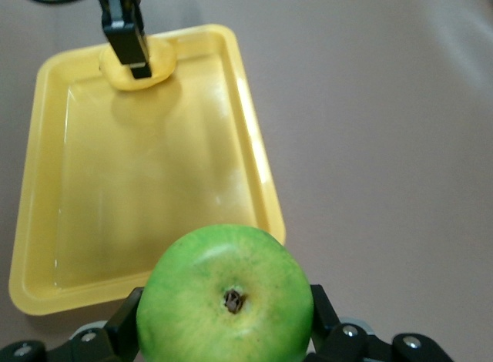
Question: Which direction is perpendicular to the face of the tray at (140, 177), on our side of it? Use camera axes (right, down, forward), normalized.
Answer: x=-0.06, y=-0.42, z=-0.90

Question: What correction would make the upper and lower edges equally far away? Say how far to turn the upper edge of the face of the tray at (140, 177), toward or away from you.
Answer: turn it toward me by 28°

